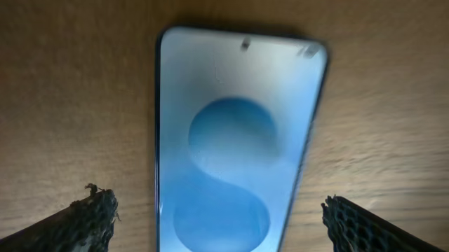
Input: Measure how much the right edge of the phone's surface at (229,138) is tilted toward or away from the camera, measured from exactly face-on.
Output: away by 2°
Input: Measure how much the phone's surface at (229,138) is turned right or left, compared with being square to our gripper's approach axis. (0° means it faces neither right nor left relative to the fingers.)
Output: right by 1°
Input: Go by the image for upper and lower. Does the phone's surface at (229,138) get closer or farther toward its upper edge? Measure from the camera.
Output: closer
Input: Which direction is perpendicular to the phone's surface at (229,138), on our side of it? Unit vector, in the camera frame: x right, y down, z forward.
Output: x=0.01, y=0.35, z=-0.94
